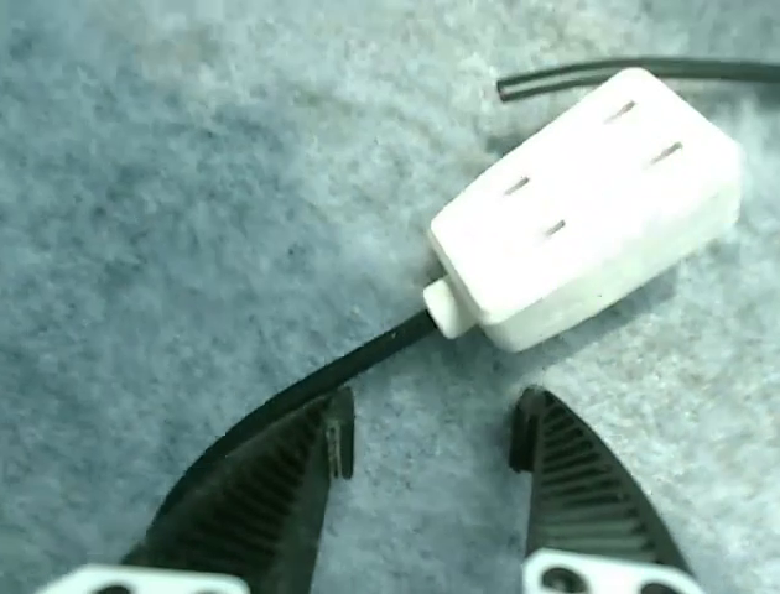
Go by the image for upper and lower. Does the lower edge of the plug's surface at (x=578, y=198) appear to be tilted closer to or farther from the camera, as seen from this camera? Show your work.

Normal (right, down, forward): (-0.43, -0.27, -0.86)
Result: Closer

